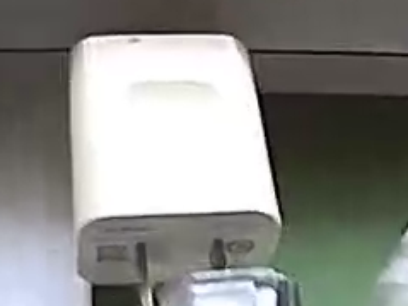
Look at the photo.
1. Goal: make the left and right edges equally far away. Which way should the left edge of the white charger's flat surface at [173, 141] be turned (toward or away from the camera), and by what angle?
turn it 6° away from the camera
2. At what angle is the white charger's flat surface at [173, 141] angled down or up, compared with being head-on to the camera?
39° up
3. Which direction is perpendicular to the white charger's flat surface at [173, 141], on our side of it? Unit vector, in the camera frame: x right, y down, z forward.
(0.10, -0.62, -0.77)
